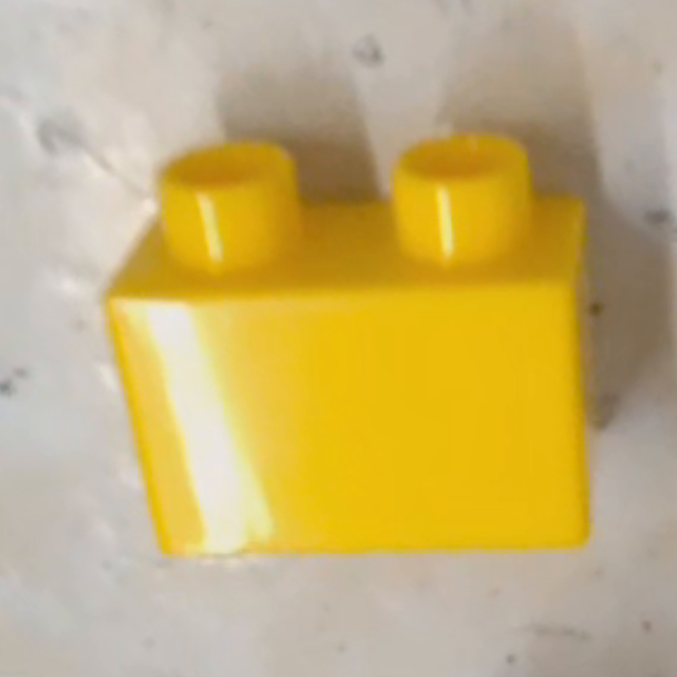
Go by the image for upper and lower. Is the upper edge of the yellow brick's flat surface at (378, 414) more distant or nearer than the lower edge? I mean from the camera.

Nearer.

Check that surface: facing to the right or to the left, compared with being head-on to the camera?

To the left.

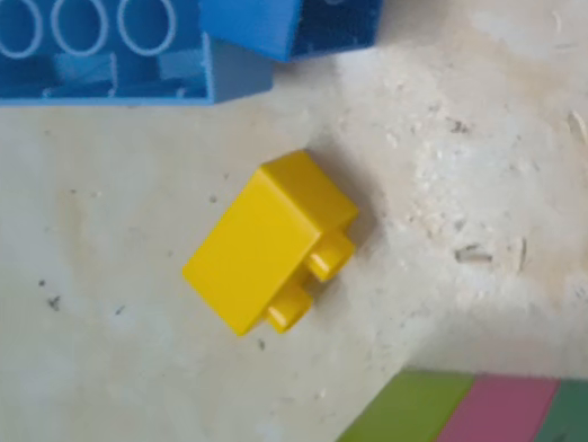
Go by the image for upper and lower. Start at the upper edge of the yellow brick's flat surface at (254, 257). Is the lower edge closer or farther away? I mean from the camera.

Farther away.

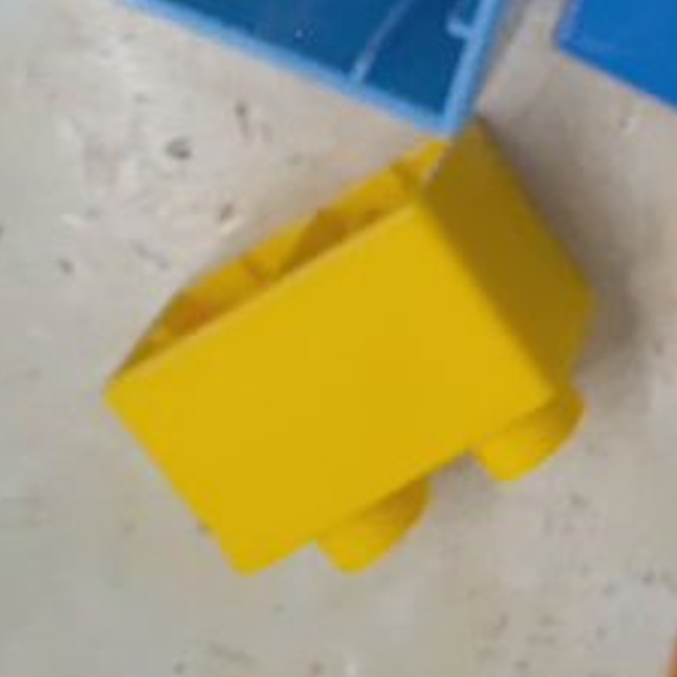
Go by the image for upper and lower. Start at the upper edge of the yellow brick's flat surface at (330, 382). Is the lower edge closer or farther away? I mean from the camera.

Farther away.

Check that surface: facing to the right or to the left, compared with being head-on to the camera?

To the left.

